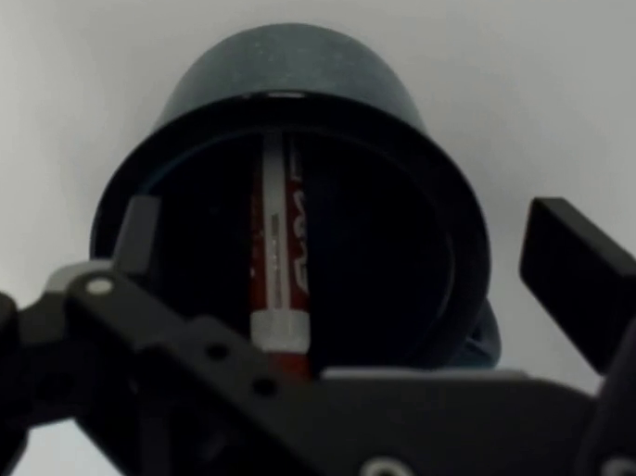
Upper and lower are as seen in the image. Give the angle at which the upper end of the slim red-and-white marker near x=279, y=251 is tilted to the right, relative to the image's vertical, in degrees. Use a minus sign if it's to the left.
-1
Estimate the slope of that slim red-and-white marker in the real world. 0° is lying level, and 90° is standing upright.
55 deg
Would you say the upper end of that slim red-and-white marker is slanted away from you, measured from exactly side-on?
yes
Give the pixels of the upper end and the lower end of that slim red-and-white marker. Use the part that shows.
x=278, y=132 and x=280, y=378
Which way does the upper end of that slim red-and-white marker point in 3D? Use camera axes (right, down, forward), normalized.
x=-0.03, y=-0.91, z=0.40
